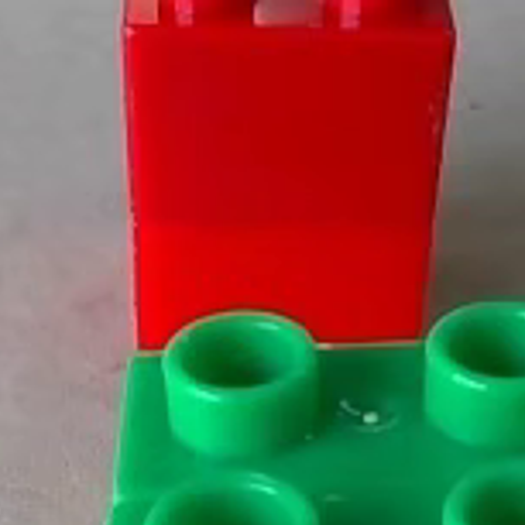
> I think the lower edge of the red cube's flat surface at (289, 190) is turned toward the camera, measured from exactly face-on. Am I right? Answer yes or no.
no
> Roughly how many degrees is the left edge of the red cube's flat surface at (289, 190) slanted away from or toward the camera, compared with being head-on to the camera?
1 degree away
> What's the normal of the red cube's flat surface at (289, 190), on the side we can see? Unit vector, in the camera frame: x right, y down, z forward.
[-0.03, 0.45, -0.89]
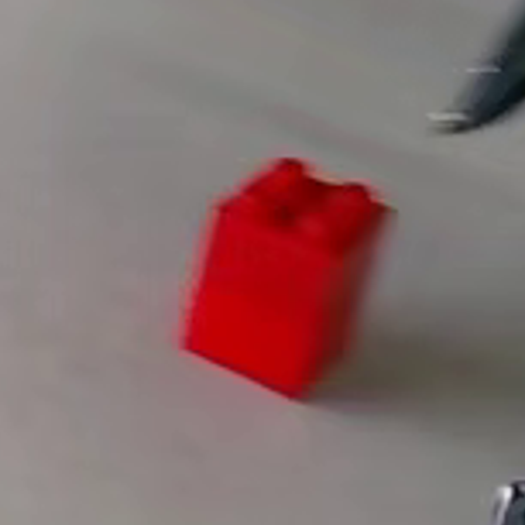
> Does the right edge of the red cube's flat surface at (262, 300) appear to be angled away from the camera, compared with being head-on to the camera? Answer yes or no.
no
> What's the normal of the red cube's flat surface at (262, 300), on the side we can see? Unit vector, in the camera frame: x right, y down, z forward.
[-0.45, 0.35, -0.82]
